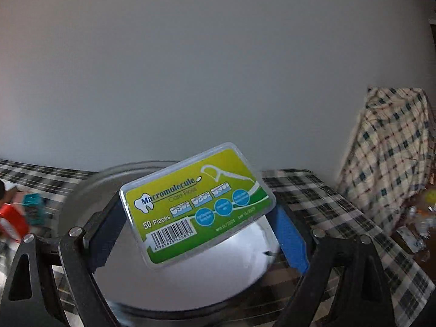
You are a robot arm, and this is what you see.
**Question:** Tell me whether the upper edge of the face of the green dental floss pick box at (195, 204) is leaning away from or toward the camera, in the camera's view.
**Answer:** Away.

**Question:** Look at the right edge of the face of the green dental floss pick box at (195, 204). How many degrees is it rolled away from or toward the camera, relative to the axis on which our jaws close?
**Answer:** 1° away.

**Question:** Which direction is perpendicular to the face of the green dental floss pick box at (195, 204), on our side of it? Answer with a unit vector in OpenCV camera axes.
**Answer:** x=0.12, y=-0.44, z=-0.89

